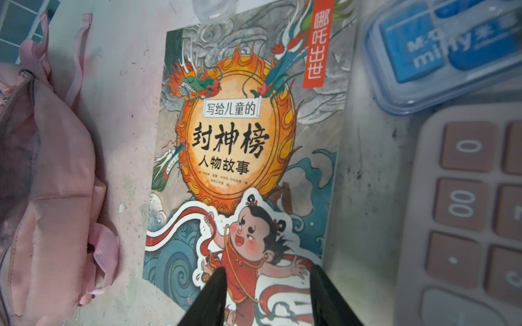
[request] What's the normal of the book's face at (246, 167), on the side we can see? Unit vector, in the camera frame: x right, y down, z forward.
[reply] (-0.49, -0.06, -0.87)
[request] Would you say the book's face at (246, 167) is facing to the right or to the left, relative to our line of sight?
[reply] left
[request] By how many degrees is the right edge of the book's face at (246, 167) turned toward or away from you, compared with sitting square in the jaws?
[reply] 29° toward
